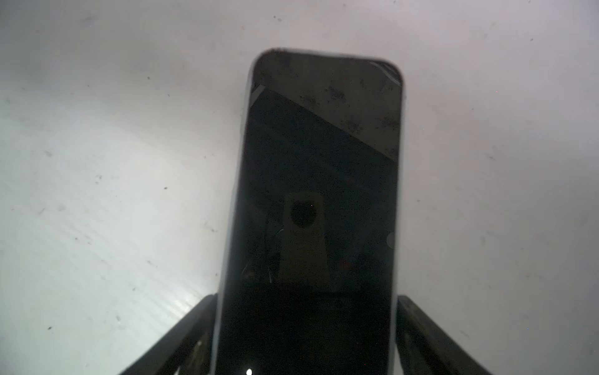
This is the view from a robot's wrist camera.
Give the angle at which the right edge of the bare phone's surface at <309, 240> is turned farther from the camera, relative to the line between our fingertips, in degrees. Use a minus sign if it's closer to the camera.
0
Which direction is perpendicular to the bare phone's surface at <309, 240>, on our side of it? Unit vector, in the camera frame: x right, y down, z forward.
x=0.00, y=-0.09, z=-1.00
